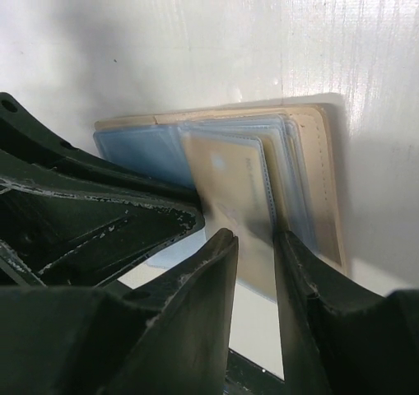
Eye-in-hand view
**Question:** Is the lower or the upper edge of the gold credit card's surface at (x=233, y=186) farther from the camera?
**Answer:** Lower.

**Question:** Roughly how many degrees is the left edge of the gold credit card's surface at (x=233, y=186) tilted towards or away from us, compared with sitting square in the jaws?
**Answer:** 36 deg away.

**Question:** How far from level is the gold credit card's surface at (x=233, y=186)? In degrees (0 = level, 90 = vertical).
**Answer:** 5 deg.

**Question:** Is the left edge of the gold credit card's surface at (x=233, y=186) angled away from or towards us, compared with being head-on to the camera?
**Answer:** Away.

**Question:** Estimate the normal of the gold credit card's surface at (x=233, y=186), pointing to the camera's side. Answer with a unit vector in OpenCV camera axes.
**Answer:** (-0.69, 0.42, -0.58)

